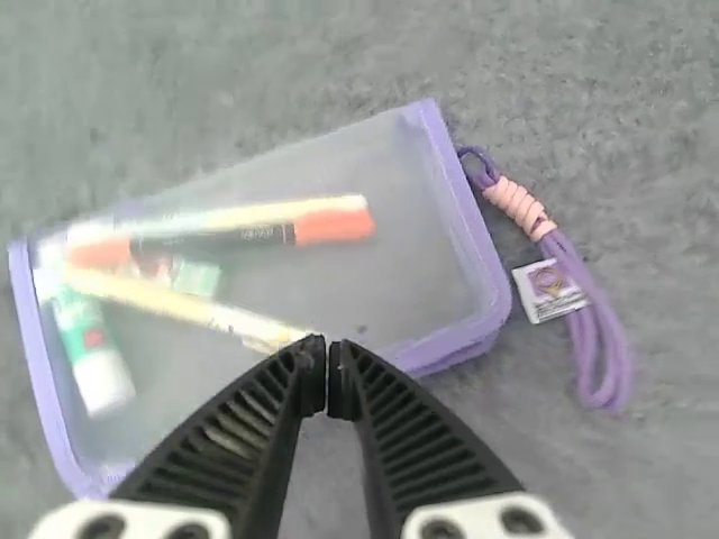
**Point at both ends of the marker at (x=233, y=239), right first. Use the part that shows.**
(x=374, y=222) and (x=68, y=258)

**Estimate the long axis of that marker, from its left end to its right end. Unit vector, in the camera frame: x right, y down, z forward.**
(0.99, -0.13, 0.10)

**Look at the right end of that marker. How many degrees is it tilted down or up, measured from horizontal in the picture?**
Up by 7 degrees.

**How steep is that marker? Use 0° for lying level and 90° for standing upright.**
1 degree.

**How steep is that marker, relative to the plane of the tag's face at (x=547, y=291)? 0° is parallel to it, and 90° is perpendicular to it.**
1 degree.

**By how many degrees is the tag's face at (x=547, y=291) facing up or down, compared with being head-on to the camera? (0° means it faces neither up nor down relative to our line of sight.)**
Up by 23 degrees.

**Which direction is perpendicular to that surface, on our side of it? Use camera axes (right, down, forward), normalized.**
(0.02, -0.41, -0.91)

